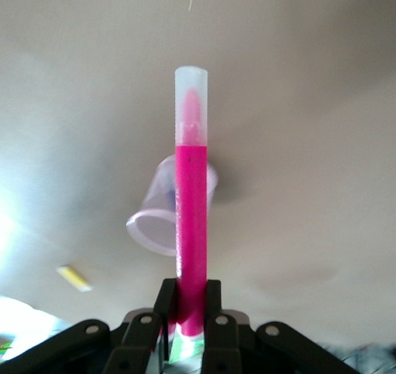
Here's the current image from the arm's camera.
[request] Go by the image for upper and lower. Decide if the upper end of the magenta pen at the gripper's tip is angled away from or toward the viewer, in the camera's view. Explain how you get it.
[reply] Ends: upper (190, 66); lower (191, 338)
Axis, lower to upper (right, down, forward): x=0.00, y=-1.00, z=-0.07
Result: toward
